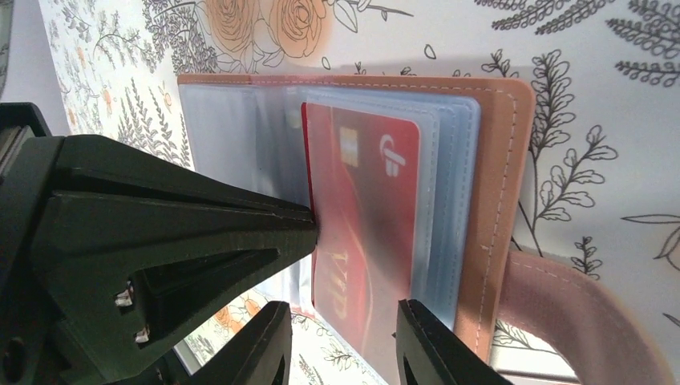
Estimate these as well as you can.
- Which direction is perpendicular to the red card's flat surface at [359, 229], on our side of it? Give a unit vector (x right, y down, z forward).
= x=-0.75, y=0.25, z=-0.61
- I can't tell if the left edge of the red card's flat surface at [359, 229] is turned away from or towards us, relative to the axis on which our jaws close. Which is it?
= away
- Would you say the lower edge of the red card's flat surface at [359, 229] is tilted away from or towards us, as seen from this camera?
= away
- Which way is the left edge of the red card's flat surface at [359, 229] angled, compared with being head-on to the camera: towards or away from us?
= away
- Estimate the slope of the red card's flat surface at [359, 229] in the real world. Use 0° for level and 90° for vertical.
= 6°
